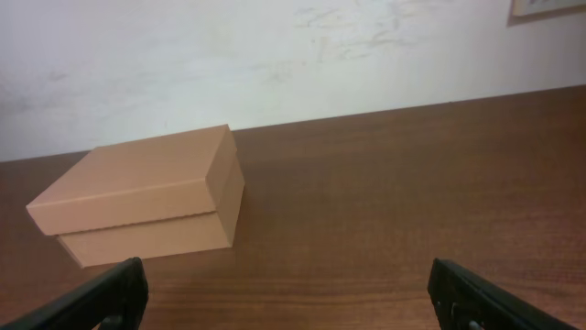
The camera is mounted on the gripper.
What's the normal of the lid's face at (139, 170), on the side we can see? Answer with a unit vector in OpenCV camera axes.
x=-0.17, y=-0.84, z=-0.51

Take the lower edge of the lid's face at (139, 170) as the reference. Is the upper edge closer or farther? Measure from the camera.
Farther.

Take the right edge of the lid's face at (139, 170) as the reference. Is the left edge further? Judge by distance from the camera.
Yes.

